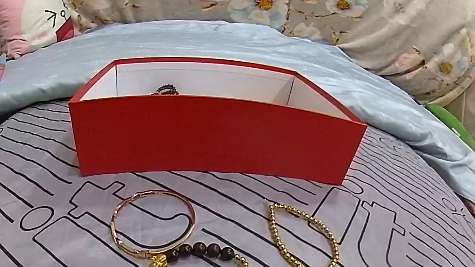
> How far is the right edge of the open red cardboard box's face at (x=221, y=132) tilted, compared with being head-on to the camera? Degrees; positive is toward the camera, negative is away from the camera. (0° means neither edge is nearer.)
-7
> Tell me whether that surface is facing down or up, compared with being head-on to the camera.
Down.
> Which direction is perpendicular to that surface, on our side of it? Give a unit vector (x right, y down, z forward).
x=0.15, y=0.45, z=-0.88
